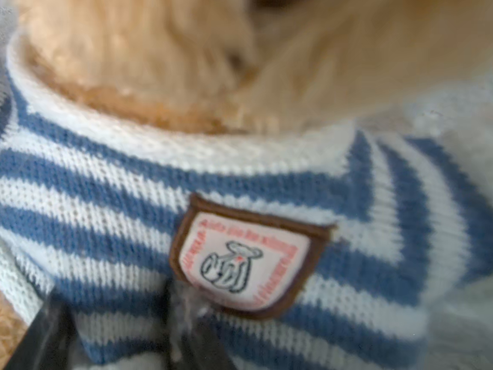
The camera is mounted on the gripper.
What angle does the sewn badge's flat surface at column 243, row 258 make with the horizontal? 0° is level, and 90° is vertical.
41 degrees
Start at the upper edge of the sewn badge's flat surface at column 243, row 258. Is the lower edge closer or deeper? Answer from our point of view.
deeper
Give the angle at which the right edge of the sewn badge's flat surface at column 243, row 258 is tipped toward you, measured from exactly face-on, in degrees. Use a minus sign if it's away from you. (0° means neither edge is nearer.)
-14
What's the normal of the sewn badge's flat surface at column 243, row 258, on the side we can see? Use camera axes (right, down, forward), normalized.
(0.22, 0.50, -0.84)
